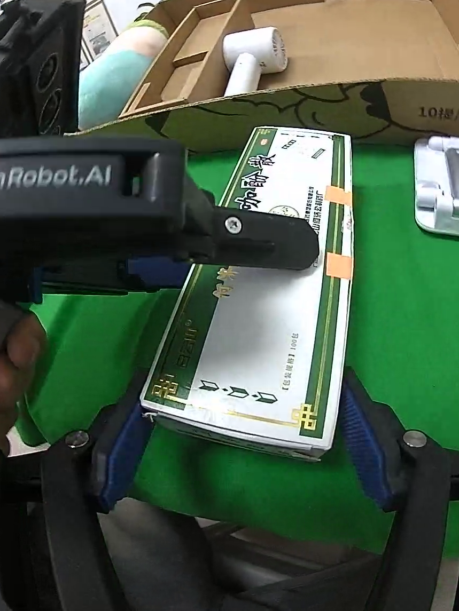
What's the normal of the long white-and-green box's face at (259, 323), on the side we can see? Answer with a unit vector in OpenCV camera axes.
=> (-0.09, -0.52, -0.85)
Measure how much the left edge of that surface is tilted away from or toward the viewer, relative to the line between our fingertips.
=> 3° away from the viewer.
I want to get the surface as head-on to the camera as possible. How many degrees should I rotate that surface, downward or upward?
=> Turn it 28° downward.
